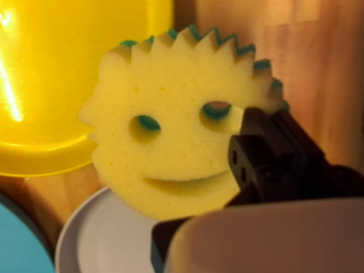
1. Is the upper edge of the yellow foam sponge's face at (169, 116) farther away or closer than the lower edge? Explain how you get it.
Normal (right, down, forward): [-0.07, 0.39, -0.92]
Result: closer
